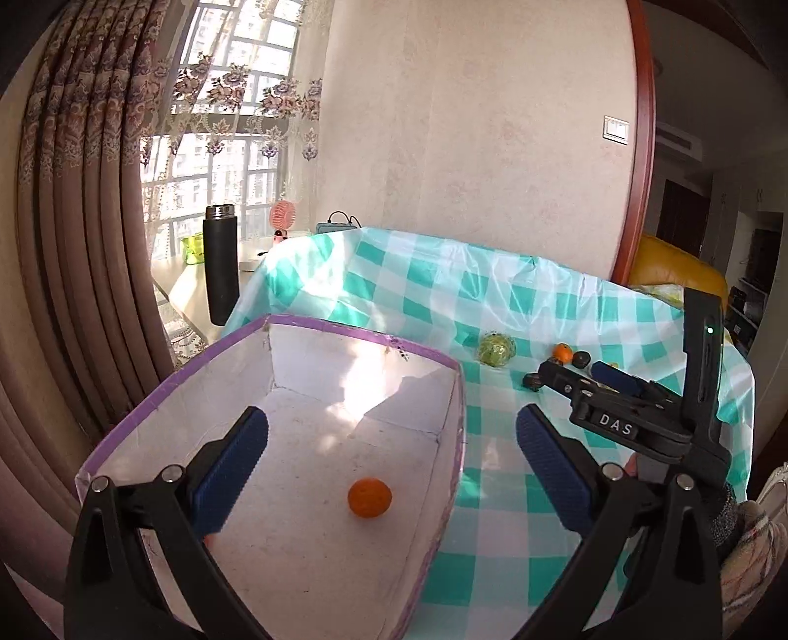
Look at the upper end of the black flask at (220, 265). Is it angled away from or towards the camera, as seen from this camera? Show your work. Ends: upper (221, 204); lower (224, 325)
Axis, lower to upper (right, down, forward): x=0.14, y=-0.91, z=-0.40
Result: Towards the camera
